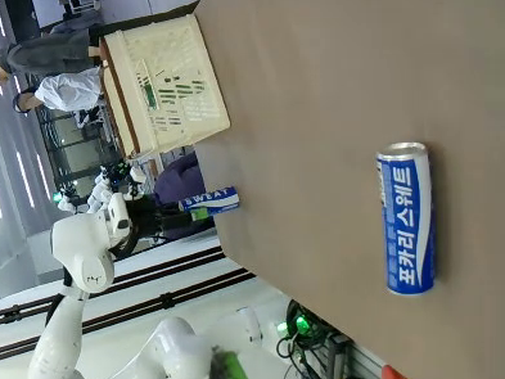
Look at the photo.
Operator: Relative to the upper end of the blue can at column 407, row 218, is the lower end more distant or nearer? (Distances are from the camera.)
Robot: More distant
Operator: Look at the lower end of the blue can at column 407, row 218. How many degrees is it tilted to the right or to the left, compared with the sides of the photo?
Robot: 4° right
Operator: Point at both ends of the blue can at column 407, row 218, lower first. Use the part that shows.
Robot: column 410, row 295 and column 399, row 143
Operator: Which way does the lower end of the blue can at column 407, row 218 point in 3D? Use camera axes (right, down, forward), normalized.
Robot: (0.20, 0.95, 0.24)
